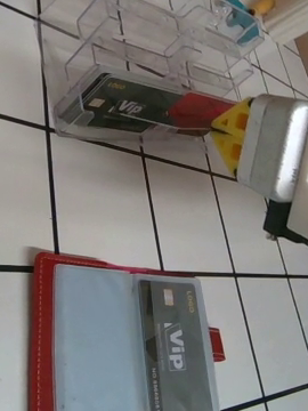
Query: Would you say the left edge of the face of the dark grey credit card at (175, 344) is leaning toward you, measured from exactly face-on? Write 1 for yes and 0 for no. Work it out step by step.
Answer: Normal (right, down, forward): (0.68, -0.32, -0.66)
Result: 1
